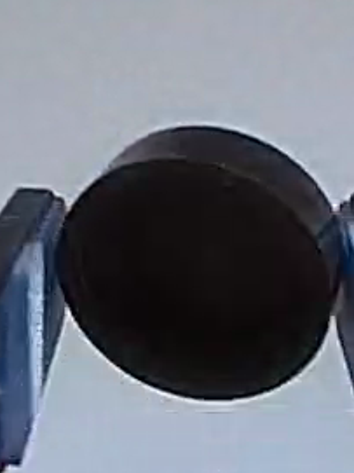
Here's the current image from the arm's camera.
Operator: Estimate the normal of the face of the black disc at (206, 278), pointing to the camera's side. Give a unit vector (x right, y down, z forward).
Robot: x=-0.18, y=0.34, z=-0.92
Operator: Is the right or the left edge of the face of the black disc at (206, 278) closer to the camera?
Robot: right
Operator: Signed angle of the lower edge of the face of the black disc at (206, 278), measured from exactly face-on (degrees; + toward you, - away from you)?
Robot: -22
